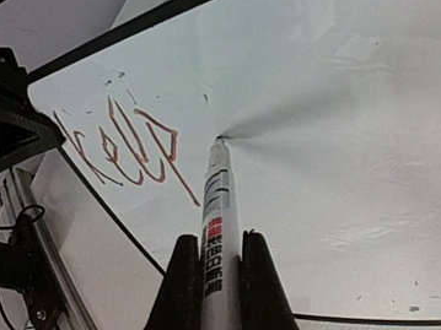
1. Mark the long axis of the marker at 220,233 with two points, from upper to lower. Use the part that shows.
219,138 and 221,329
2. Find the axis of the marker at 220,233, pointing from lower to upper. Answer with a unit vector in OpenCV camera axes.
x=0.00, y=-0.35, z=0.94
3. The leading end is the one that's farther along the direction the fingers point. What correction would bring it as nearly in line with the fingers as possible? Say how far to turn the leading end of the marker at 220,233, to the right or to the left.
Turn it to the right by 1 degree
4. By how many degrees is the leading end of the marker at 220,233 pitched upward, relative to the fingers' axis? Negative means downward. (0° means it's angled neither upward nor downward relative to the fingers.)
-23
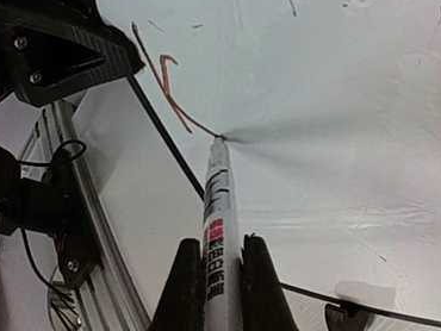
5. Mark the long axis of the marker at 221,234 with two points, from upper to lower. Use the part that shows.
219,138 and 223,330
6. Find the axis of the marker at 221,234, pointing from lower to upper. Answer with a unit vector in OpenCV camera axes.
x=-0.01, y=-0.48, z=0.88
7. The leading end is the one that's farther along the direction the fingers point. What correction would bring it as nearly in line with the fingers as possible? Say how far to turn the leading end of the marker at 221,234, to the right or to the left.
Turn it to the right by 1 degree
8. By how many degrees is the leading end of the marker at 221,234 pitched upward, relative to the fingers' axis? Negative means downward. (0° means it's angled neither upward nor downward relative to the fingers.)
-14
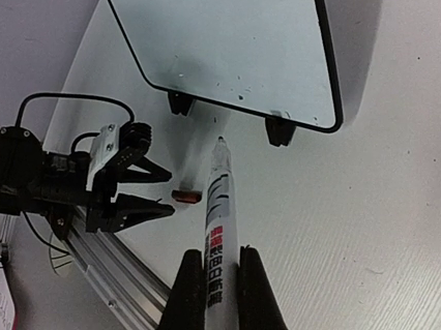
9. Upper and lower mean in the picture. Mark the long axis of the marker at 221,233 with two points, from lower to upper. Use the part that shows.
221,329 and 221,138
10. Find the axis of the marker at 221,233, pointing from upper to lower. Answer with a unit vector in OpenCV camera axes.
x=0.00, y=0.53, z=-0.85
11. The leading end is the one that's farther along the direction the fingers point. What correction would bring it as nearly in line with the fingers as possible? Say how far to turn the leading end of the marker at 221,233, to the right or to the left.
0 degrees
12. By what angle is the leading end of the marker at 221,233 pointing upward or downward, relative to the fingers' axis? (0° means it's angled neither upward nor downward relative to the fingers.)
Downward by 8 degrees
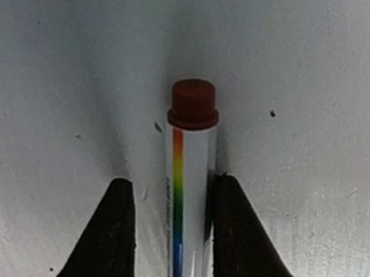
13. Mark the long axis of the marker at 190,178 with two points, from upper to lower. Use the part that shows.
190,79 and 189,276
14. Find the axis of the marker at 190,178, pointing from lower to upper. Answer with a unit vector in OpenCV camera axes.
x=0.00, y=-0.86, z=-0.50
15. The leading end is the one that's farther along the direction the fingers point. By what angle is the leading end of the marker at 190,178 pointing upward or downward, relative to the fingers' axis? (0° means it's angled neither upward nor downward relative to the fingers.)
Upward by 72 degrees
